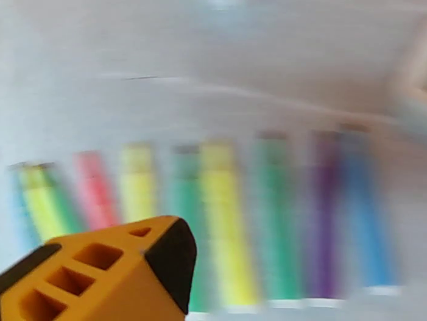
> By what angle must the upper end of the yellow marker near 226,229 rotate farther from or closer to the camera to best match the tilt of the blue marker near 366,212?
Turn it 1 degree closer to the camera
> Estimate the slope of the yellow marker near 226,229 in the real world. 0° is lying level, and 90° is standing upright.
3 degrees
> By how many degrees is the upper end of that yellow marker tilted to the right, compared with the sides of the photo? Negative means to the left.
-10
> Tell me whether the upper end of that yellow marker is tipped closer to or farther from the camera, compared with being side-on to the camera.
Farther
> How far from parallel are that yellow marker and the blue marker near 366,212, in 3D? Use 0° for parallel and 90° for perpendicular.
6 degrees
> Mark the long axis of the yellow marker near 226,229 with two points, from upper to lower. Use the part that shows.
215,142 and 243,312
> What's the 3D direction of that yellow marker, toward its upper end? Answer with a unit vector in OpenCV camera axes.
[-0.08, -0.91, 0.40]
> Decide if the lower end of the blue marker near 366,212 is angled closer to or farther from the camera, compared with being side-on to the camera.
Closer
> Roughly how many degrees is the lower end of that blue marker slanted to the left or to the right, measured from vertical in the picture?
10 degrees right
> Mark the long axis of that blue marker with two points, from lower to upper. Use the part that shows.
382,296 and 350,125
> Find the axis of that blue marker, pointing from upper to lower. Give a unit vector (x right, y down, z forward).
[-0.02, 0.92, -0.38]
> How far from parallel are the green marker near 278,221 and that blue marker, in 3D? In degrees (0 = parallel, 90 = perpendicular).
2 degrees
